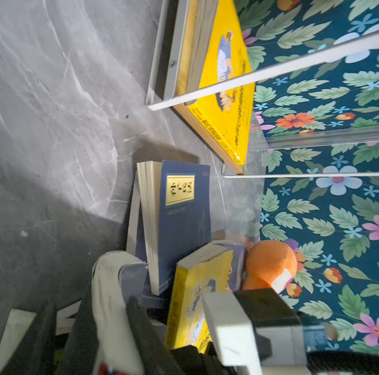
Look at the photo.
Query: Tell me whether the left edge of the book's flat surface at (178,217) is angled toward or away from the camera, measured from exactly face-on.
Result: Toward the camera
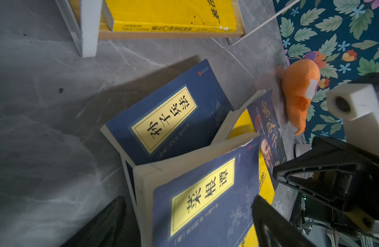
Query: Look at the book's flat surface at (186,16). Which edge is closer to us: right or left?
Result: The left edge
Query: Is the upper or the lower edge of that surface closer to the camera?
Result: The lower edge
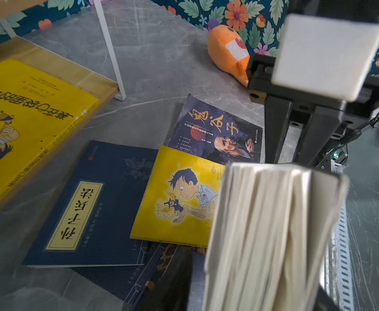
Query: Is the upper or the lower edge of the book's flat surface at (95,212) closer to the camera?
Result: The lower edge
